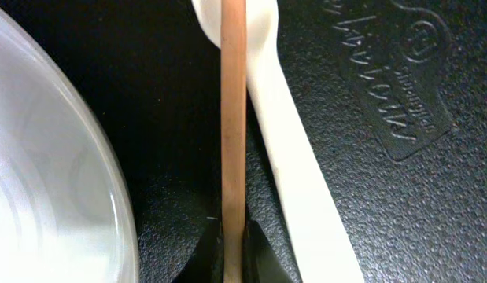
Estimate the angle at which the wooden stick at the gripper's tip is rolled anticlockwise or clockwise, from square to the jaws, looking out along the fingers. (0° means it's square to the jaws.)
0 degrees
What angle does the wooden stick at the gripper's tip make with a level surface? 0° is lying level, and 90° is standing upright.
2 degrees
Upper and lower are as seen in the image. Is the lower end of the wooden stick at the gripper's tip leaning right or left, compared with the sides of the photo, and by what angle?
0 degrees
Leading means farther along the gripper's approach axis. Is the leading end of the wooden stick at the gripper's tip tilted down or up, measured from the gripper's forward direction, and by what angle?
up by 72 degrees
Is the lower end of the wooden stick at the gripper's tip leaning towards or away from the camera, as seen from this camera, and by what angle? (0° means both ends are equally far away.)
away by 9 degrees
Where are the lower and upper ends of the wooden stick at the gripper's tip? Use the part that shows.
<232, 282> and <234, 0>
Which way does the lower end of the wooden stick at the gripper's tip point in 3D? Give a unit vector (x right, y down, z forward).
(-0.01, 0.99, 0.12)
